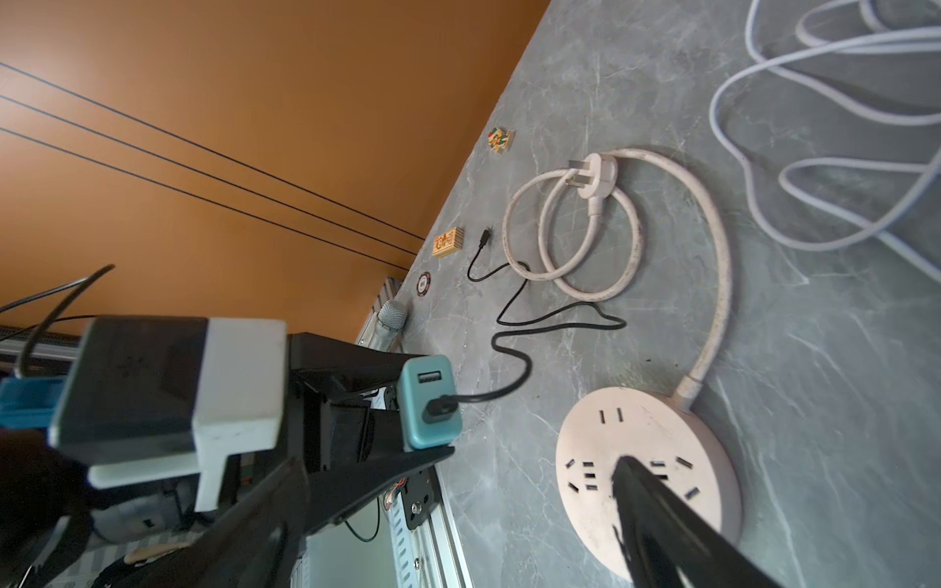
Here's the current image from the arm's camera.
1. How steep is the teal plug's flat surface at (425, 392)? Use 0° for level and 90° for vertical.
67°
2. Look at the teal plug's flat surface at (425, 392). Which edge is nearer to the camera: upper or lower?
lower
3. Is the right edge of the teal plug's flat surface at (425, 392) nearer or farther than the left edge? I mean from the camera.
farther
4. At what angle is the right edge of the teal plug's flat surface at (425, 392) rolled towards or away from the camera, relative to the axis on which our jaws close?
14° away
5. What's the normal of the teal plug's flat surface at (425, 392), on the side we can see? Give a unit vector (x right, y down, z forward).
x=0.27, y=-0.52, z=-0.81
